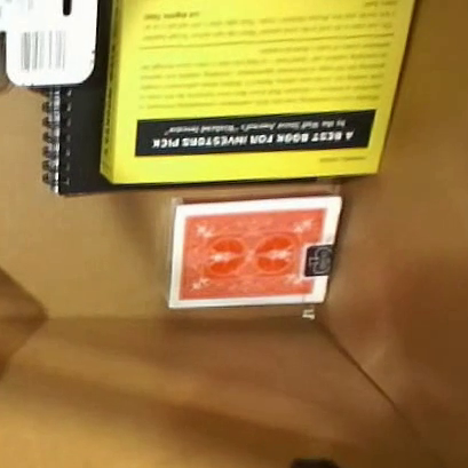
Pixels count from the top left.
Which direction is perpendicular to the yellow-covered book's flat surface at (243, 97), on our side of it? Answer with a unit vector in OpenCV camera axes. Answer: x=0.22, y=0.31, z=-0.93
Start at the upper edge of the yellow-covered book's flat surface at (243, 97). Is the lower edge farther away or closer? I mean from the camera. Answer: Farther away
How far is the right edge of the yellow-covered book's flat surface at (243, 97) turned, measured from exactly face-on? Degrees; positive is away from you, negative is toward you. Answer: 13
